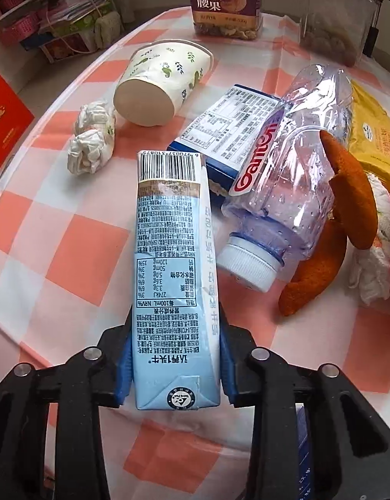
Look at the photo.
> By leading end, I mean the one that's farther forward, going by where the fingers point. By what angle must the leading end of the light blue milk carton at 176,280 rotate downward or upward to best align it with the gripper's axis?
turn it 60 degrees down
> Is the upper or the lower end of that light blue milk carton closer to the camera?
lower
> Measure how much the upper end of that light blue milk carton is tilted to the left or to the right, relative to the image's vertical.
1 degree left
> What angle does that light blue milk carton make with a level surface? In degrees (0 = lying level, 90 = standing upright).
2 degrees
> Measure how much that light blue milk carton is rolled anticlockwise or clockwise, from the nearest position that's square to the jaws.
2 degrees anticlockwise
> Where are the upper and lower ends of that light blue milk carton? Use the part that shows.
173,149 and 179,411
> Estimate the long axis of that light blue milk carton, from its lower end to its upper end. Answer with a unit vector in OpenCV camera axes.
[-0.04, -0.97, 0.26]
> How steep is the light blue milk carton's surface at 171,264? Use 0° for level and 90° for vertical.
12 degrees
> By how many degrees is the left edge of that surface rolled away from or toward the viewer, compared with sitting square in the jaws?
3 degrees toward
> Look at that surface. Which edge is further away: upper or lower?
upper
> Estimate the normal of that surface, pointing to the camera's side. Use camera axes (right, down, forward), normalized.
[0.13, -0.25, -0.96]
